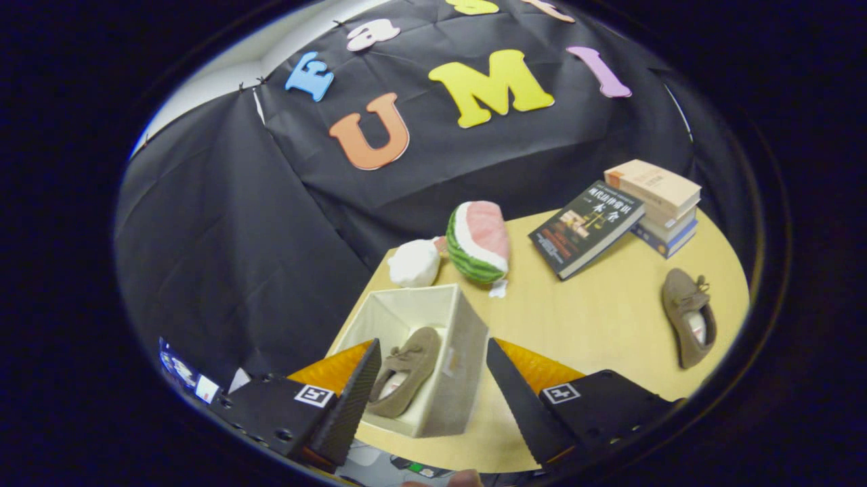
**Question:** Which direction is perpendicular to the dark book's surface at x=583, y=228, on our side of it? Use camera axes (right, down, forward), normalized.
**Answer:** x=-0.71, y=-0.57, z=-0.41

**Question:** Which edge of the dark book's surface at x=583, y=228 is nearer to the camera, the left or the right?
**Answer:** The right edge.

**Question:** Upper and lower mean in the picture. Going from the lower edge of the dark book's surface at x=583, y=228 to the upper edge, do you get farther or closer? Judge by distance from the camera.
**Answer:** Farther.

